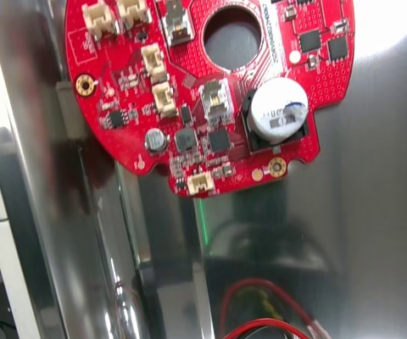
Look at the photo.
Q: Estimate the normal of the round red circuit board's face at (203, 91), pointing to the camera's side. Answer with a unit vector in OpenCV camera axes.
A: [-0.02, -0.07, -1.00]
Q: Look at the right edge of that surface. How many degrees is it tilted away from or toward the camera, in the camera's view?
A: toward the camera by 1 degree
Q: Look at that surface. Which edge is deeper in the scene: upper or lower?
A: the upper edge
